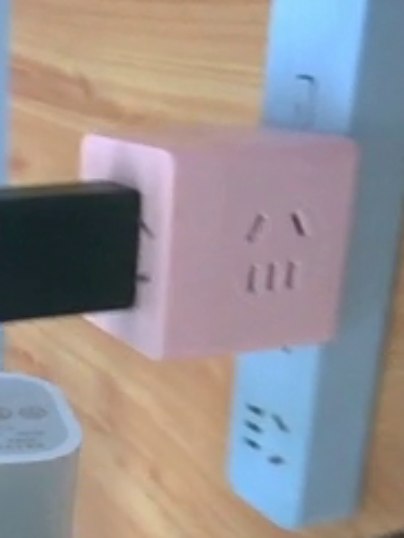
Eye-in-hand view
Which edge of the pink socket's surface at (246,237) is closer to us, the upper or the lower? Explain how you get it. Normal (right, down, forward): (0.49, 0.21, -0.84)
Result: upper
